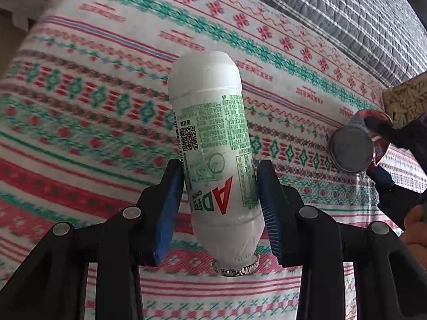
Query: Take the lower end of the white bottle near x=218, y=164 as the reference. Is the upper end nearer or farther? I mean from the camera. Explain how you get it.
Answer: Ends: upper x=202, y=51; lower x=236, y=275
Axis, lower to upper (right, down, forward): (-0.15, -0.98, -0.13)
Result: nearer
